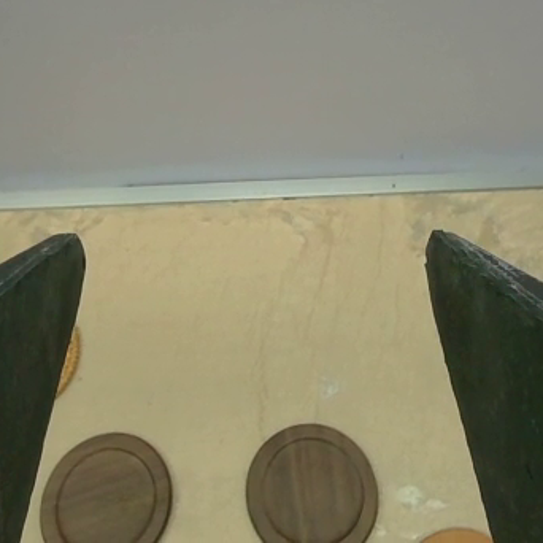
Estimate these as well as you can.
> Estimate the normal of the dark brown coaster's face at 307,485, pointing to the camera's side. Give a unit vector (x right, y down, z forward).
[-0.03, -0.51, -0.86]
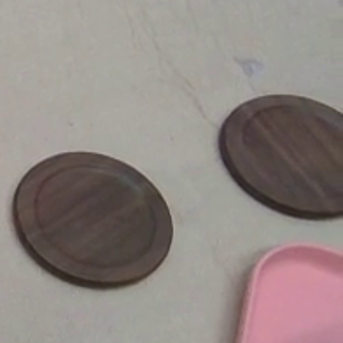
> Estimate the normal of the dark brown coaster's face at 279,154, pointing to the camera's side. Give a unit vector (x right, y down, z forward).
[0.39, -0.57, -0.72]
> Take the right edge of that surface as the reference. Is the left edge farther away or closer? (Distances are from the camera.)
closer
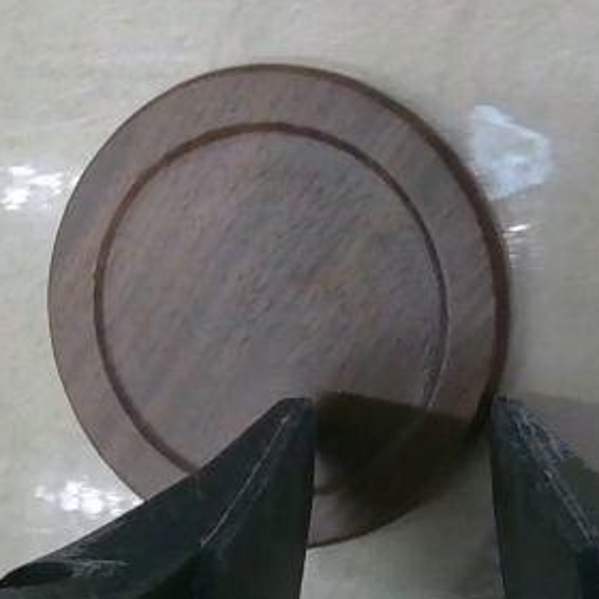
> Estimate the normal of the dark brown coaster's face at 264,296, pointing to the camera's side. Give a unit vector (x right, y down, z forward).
[-0.36, 0.08, -0.93]
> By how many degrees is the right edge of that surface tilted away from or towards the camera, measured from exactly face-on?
towards the camera by 23 deg
